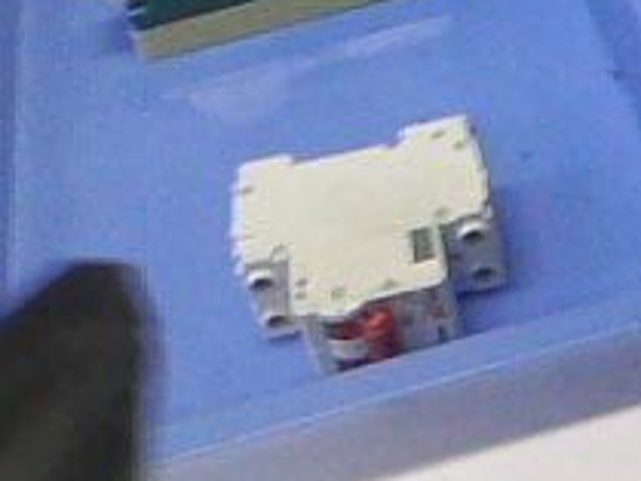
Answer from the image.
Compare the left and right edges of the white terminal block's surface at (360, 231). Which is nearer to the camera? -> right
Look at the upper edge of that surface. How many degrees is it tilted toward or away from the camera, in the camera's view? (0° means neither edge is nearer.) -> away by 43 degrees
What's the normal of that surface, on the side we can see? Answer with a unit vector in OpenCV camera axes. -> [-0.24, -0.66, -0.72]
